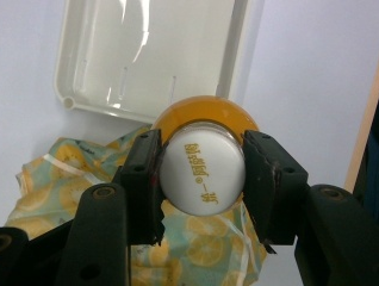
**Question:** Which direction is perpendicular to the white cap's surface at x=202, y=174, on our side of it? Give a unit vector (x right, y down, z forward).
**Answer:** (-0.03, 0.19, -0.98)

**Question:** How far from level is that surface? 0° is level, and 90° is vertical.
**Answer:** 6°

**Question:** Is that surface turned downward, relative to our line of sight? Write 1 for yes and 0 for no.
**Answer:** 1

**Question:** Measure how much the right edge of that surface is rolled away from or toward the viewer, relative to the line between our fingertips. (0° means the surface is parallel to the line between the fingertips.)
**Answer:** toward by 4°

